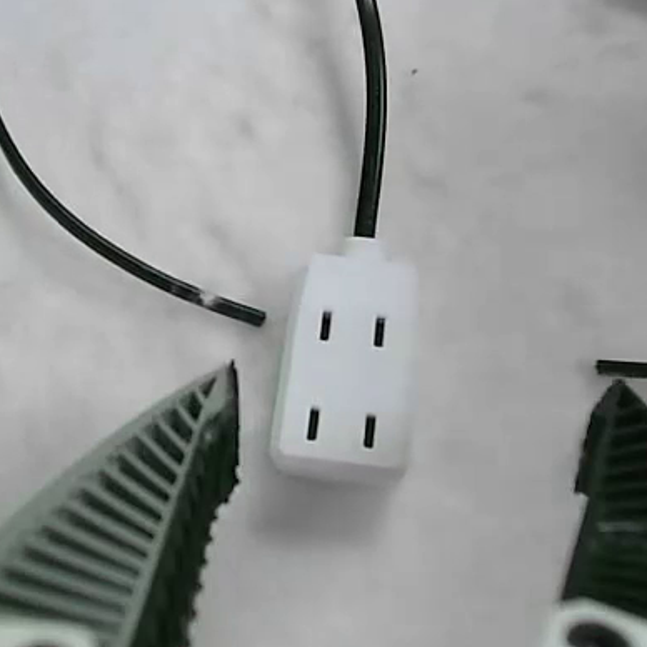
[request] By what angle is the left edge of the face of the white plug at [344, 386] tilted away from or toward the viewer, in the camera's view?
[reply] 1 degree away
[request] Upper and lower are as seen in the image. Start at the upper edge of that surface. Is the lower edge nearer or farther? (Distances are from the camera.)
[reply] nearer
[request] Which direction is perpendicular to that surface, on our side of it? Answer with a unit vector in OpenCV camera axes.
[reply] (-0.04, -0.28, -0.96)
